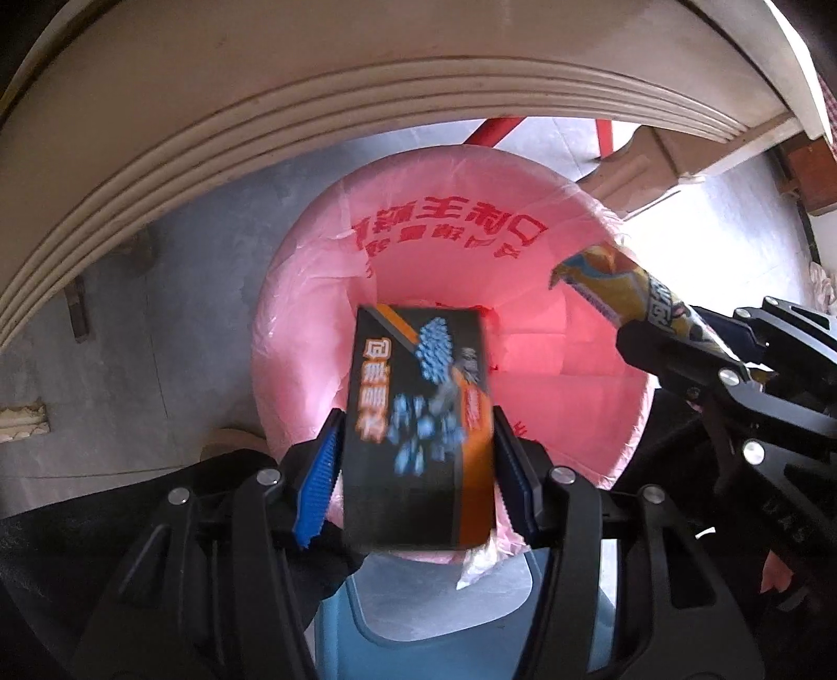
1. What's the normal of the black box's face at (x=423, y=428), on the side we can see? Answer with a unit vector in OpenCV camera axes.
(0.06, -0.42, -0.91)
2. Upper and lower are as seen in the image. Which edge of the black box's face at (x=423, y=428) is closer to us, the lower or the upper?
Lower.
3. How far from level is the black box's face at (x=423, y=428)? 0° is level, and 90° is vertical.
22°.
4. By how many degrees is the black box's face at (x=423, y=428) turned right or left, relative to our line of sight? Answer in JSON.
{"direction": "right", "degrees": 5}
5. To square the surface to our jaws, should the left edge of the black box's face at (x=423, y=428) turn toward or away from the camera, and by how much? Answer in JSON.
{"turn": "away", "degrees": 3}
